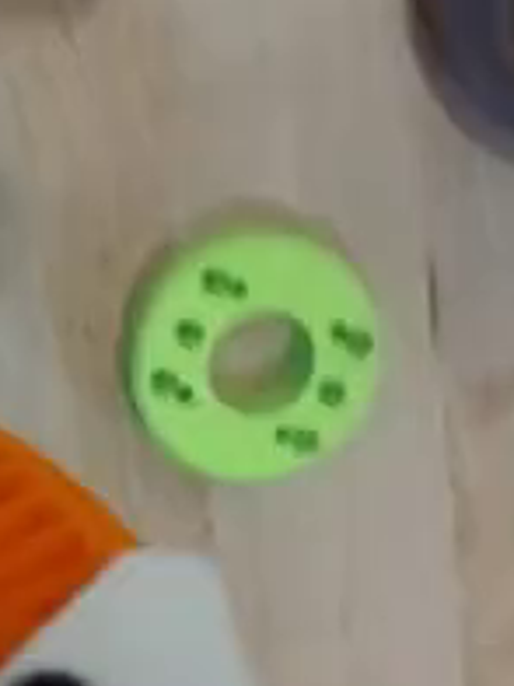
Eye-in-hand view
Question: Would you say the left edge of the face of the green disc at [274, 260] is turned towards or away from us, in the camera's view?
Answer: Towards.

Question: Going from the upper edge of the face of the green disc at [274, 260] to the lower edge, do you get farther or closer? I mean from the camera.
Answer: Farther.

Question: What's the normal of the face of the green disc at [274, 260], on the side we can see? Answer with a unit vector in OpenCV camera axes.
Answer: x=0.37, y=0.27, z=-0.89

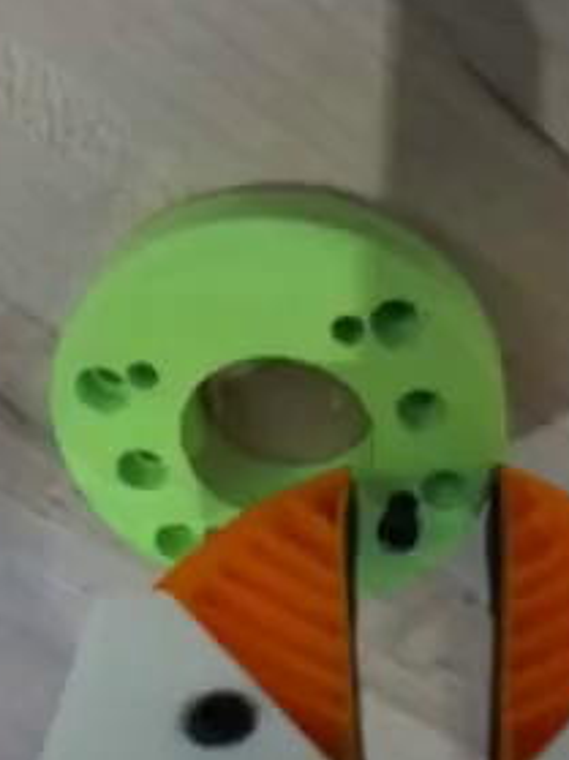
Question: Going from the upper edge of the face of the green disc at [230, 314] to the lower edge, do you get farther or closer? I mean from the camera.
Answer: Farther.

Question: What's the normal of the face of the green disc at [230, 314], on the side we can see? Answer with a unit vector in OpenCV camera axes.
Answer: x=-0.12, y=0.49, z=-0.86

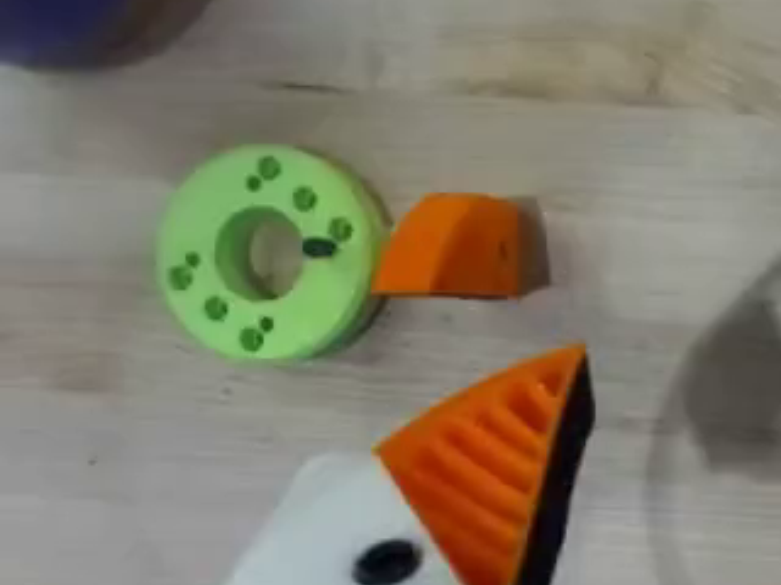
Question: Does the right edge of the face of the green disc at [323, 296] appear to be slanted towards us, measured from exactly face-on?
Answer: Yep.

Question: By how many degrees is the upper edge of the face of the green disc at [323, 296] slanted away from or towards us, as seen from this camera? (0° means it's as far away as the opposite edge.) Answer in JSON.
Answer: {"direction": "away", "degrees": 1}

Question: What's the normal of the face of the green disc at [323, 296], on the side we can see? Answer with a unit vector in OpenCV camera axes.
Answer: x=-0.45, y=-0.02, z=-0.89

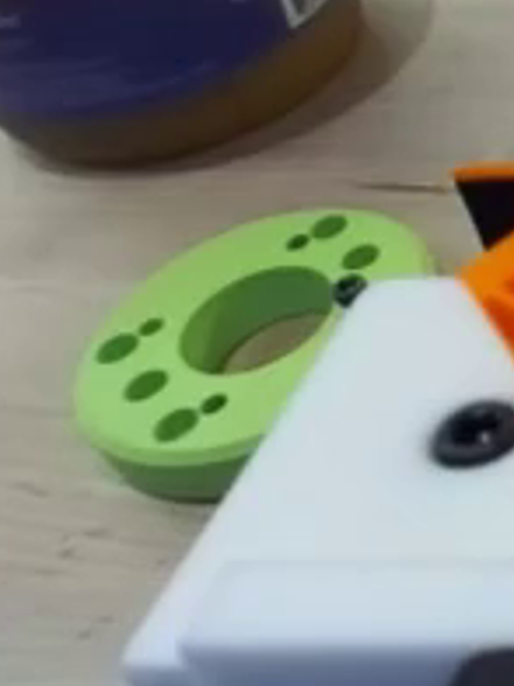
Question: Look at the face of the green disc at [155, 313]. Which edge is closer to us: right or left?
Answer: Right.

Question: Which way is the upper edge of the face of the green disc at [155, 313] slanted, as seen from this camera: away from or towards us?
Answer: Away.

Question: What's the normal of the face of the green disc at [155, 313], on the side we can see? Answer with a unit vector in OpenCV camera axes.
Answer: x=-0.39, y=-0.66, z=-0.65

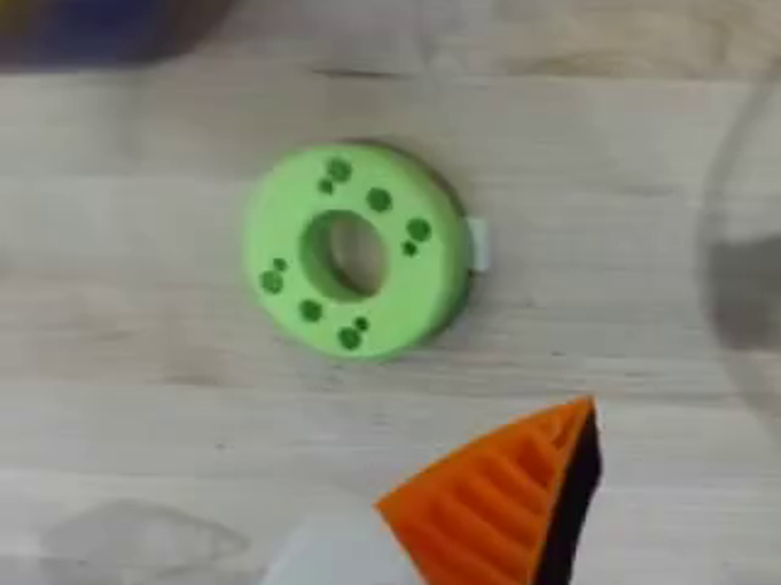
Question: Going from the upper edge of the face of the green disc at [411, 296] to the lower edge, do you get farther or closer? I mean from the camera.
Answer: Farther.

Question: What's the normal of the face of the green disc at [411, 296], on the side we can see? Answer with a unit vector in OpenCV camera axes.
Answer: x=-0.47, y=0.18, z=-0.87

